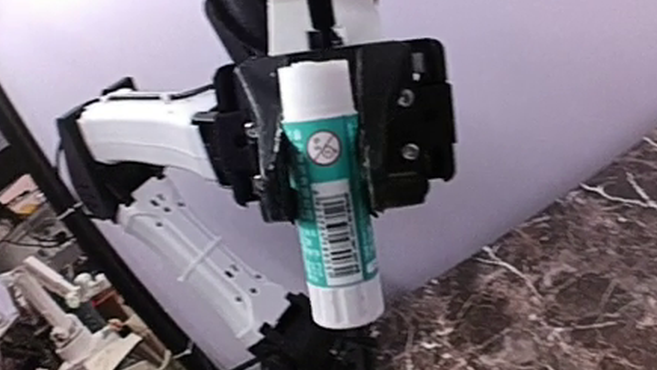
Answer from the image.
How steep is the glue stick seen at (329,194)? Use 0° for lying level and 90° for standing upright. 63 deg.
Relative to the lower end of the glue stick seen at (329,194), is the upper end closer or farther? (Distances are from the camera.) Closer.
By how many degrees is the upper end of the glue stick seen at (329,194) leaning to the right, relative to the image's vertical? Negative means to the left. -8
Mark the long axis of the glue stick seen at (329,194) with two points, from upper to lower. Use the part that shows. (312,61) and (349,328)
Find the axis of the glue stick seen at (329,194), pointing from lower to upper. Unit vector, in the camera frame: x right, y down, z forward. x=-0.13, y=-0.97, z=-0.18
